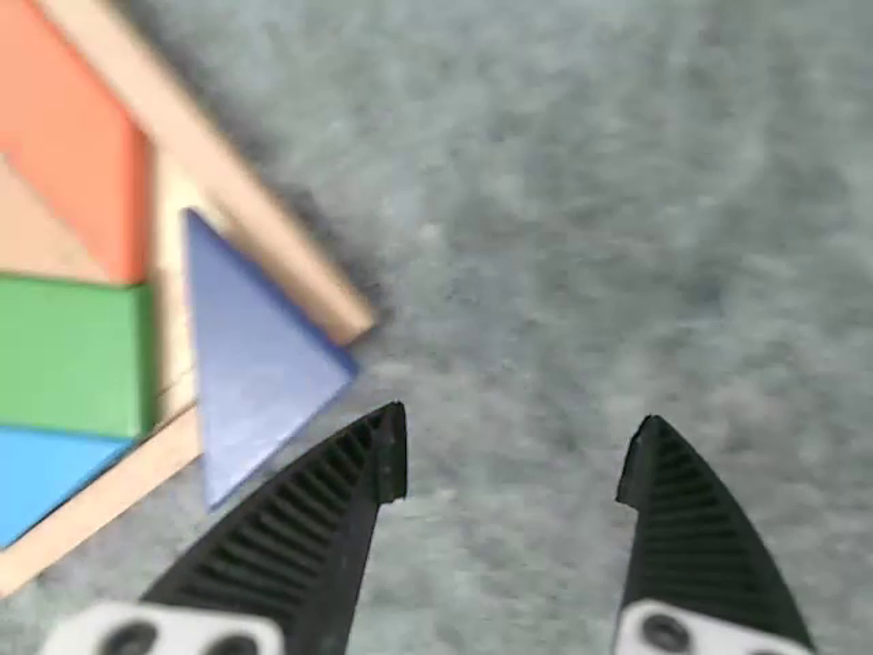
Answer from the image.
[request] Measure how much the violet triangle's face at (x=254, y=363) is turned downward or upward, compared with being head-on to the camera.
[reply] Downward by 11 deg.
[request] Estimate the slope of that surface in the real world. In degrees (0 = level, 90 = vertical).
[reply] 6 deg.
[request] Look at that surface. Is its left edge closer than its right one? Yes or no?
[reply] No.
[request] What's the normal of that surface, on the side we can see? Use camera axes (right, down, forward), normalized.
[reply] [-0.09, 0.12, -0.99]
